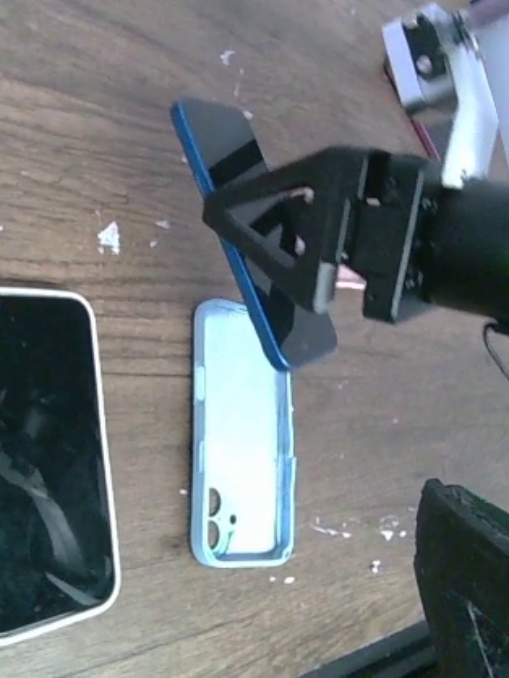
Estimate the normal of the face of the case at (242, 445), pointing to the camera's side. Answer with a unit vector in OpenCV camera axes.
[0.72, -0.17, -0.67]
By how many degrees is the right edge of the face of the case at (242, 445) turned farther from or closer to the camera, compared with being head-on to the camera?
45 degrees farther.
